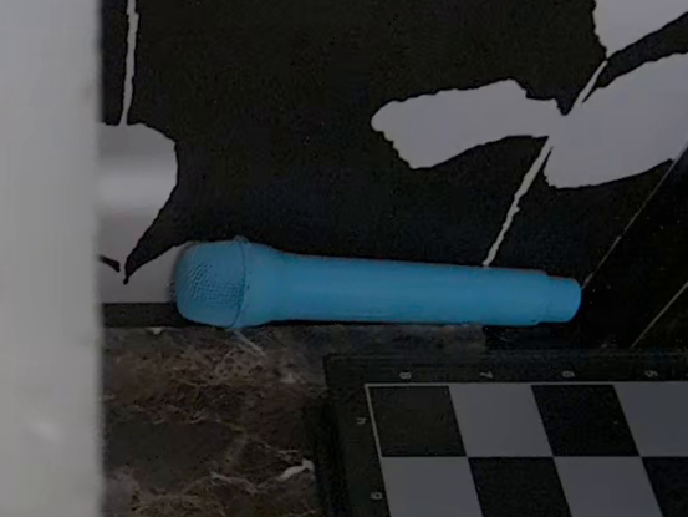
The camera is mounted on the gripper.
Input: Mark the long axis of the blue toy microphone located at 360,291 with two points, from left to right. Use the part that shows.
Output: 173,283 and 579,302
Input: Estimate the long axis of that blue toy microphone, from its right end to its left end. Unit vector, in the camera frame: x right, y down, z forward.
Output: x=-0.91, y=-0.08, z=-0.42
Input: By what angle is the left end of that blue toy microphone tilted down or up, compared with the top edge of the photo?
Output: up by 3°
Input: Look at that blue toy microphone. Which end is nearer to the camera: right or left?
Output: left
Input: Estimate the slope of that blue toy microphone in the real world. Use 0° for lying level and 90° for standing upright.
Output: 8°
